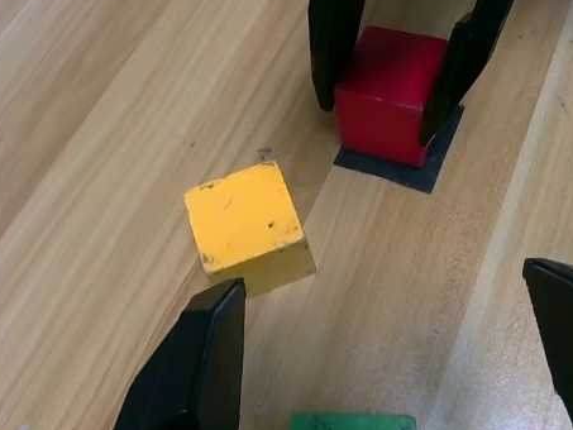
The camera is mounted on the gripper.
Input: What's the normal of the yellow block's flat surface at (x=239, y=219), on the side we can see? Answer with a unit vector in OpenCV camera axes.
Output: (-0.16, -0.46, -0.87)
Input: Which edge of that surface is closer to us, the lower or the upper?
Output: the lower edge
